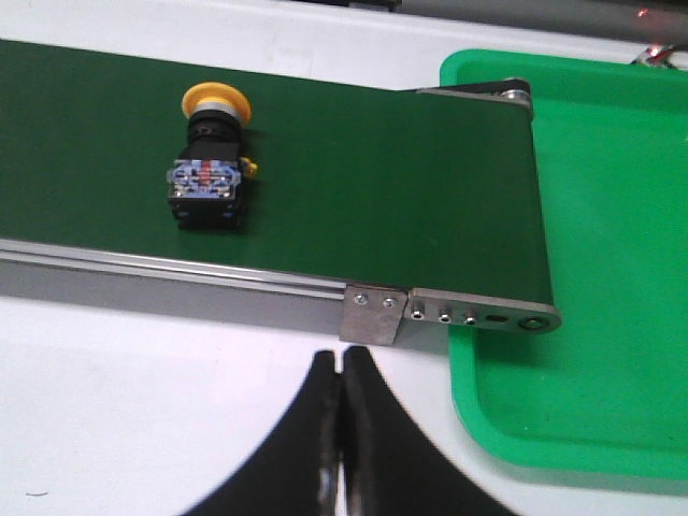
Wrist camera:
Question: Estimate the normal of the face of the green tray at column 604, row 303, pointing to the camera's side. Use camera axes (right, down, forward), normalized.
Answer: [0.07, -0.54, -0.84]

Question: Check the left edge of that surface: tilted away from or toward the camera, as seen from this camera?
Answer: Toward the camera.

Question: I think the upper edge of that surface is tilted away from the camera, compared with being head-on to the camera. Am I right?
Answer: Yes.

